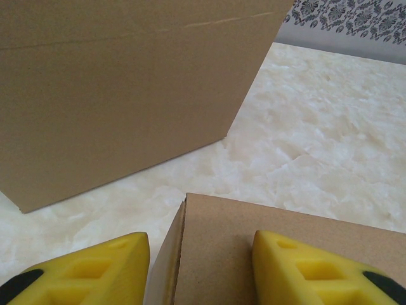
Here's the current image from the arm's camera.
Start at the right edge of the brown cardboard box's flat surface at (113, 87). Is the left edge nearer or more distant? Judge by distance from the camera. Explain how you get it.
Normal (right, down, forward): x=0.51, y=0.75, z=-0.42
Result: nearer
